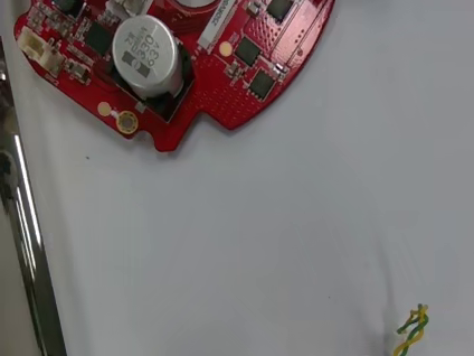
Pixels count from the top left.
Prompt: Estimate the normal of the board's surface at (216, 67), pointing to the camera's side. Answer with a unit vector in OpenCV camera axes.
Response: [-0.02, -0.09, -1.00]

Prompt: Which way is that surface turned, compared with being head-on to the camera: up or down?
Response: up

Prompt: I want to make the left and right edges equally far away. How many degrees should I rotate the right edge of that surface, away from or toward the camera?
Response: turn it away from the camera by 3 degrees

